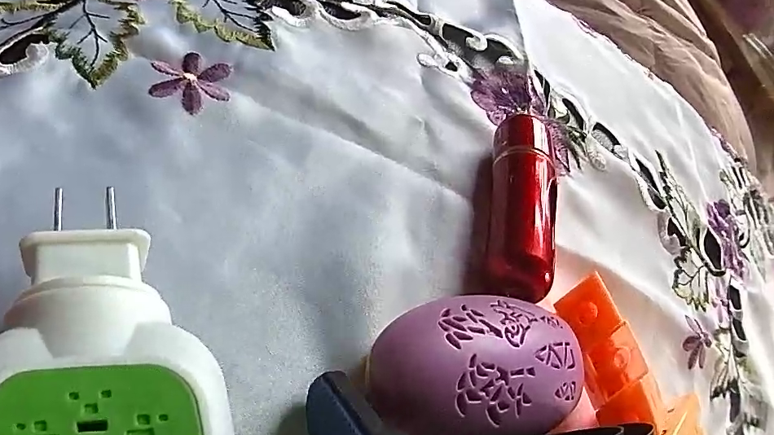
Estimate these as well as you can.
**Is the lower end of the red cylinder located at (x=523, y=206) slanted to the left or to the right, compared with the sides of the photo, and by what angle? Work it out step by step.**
Ends: lower (x=514, y=300); upper (x=522, y=111)
Result: 2 degrees left

